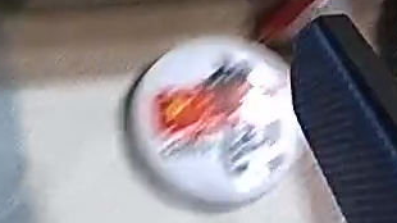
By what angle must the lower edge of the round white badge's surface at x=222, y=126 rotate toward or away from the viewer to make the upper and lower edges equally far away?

Turn it 15 degrees away from the viewer

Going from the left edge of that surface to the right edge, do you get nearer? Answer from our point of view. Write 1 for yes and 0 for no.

0

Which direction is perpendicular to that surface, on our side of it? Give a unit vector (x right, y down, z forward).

x=0.35, y=-0.25, z=-0.90

